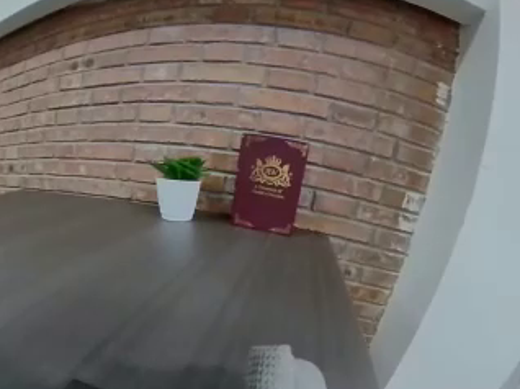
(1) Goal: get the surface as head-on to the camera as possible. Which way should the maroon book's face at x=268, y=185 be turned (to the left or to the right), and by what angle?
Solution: turn it 9° right
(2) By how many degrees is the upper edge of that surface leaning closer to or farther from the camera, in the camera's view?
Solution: 2° closer
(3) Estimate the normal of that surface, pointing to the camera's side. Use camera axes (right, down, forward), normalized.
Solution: x=-0.19, y=0.06, z=-0.98
